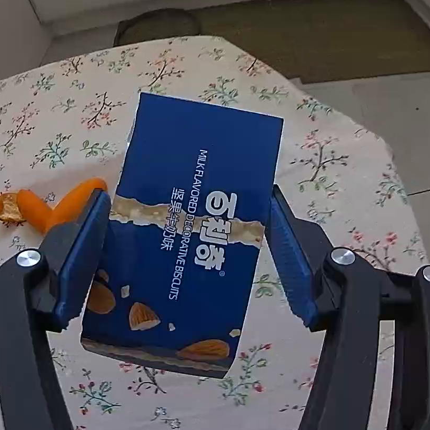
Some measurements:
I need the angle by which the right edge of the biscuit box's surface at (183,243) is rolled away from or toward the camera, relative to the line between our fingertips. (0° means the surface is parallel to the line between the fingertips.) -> 2° toward
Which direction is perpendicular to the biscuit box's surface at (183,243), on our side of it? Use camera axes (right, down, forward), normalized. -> [0.06, -0.14, -0.99]
